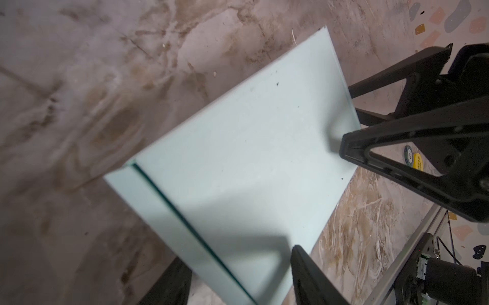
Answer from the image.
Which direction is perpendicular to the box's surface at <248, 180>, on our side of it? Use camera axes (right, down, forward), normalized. [0.54, -0.06, -0.84]
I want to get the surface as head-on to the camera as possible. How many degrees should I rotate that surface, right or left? turn it left by 34 deg
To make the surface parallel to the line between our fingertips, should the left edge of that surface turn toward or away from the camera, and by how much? turn it away from the camera by 31 deg
